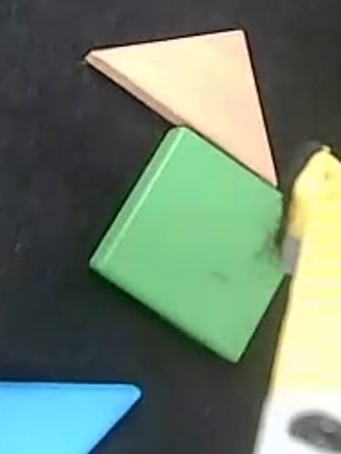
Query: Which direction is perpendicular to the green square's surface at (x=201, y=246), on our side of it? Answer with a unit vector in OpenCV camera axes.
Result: x=0.31, y=0.09, z=-0.95
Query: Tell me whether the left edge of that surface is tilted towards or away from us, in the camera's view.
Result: Towards us.
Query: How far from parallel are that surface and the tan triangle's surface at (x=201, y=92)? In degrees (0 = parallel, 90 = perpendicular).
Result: 5 degrees.
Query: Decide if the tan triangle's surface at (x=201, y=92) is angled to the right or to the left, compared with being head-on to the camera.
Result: To the right.
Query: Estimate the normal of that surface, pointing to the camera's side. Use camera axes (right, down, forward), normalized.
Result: x=0.33, y=0.01, z=-0.95
